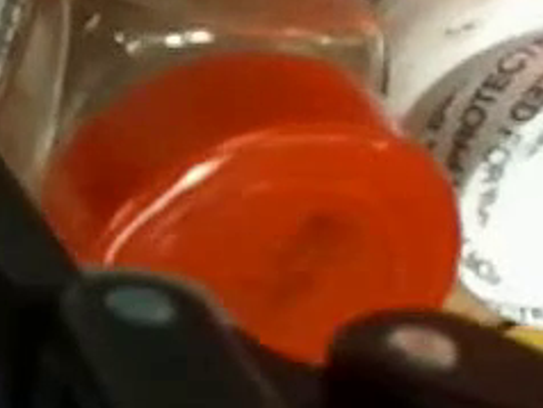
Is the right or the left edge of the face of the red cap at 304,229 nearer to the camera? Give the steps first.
Normal (right, down, forward): [0.38, 0.54, -0.75]
Result: Left.
